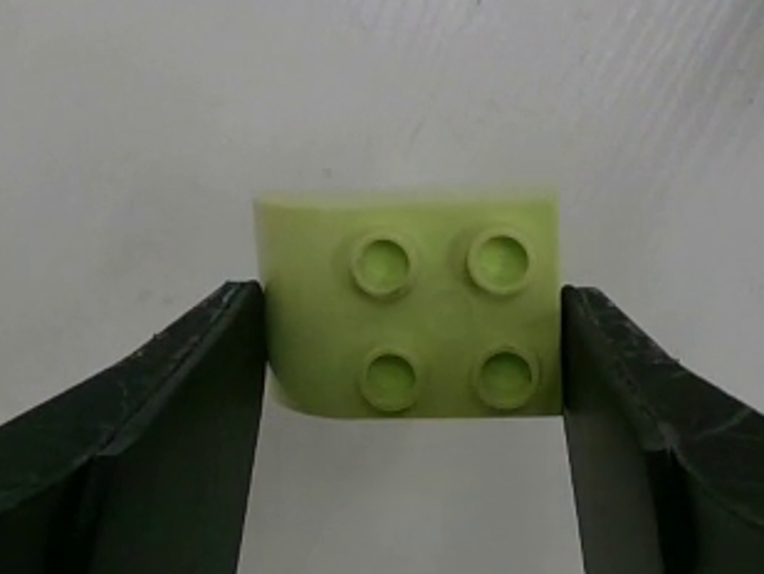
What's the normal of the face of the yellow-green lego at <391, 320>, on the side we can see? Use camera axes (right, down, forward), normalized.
[-0.18, 0.15, -0.97]
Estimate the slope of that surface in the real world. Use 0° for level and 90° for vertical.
7°
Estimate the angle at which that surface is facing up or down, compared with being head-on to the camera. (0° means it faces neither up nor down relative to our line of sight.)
down by 11°
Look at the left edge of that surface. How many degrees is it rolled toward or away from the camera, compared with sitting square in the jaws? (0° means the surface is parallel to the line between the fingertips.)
away from the camera by 6°
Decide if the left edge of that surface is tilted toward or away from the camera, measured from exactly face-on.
away from the camera
